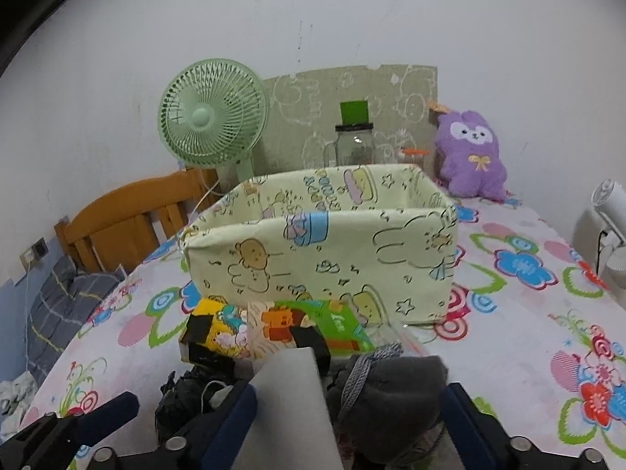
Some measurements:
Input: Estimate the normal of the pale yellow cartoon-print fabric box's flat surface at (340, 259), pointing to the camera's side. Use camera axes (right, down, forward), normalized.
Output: x=-0.10, y=0.43, z=-0.89
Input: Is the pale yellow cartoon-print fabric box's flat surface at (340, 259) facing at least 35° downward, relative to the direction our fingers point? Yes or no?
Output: No.
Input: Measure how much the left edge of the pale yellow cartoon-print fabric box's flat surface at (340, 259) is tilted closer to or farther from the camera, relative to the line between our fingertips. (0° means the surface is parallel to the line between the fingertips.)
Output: 0°.
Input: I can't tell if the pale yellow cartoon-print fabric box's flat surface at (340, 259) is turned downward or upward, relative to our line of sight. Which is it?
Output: Down.
